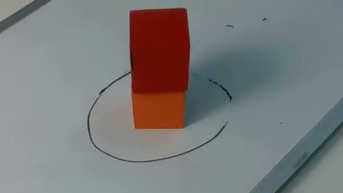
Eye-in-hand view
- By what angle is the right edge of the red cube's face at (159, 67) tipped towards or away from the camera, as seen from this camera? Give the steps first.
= Normal (right, down, forward): (0.04, 0.67, -0.75)
Result: away from the camera by 2°
